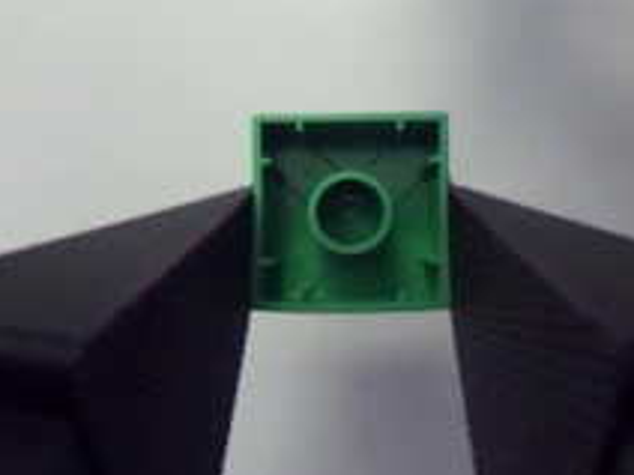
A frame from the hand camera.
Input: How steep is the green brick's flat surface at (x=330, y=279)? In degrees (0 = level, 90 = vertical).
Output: 10 deg
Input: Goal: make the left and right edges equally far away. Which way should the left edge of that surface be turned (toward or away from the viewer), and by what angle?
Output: Turn it 2 deg toward the viewer
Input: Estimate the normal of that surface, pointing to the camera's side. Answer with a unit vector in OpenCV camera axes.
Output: [-0.05, 0.06, -1.00]
